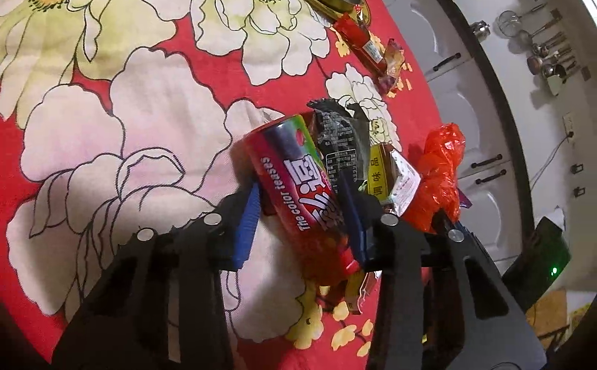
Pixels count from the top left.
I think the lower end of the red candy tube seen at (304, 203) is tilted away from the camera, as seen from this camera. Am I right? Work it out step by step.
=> Ends: lower (338, 282); upper (271, 122)
Axis, upper to lower (right, down, forward): [0.36, 0.91, 0.21]
Result: yes
